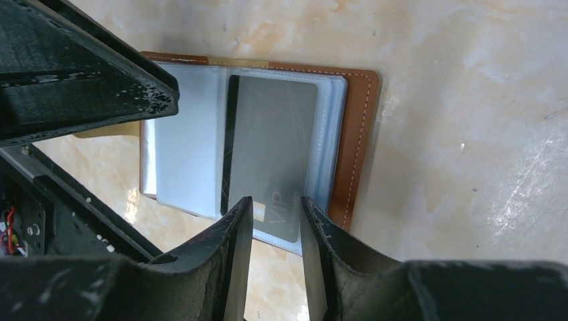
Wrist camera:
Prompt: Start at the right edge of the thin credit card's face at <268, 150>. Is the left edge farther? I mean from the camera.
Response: yes

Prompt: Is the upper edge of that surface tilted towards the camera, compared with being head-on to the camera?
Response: yes

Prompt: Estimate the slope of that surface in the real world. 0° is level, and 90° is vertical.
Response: 0°

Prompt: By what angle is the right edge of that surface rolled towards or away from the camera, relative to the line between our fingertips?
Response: 29° towards

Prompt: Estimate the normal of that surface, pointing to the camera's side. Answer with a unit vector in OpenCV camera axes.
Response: x=-0.47, y=0.15, z=-0.87

